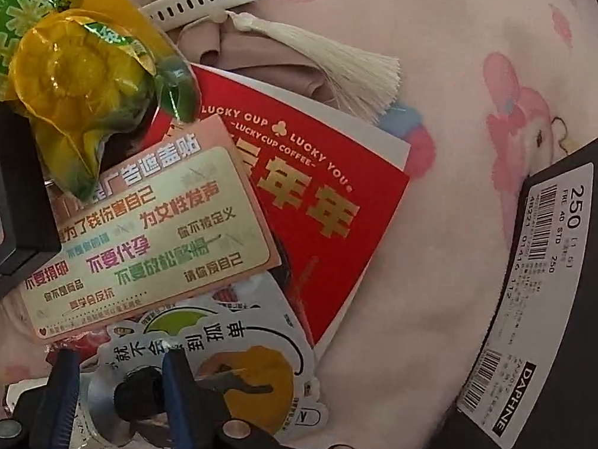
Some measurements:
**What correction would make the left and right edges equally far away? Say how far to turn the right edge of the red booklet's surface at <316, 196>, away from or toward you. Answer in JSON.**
{"turn": "toward", "degrees": 10}

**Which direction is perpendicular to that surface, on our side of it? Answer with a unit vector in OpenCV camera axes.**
x=0.12, y=-0.07, z=-0.99

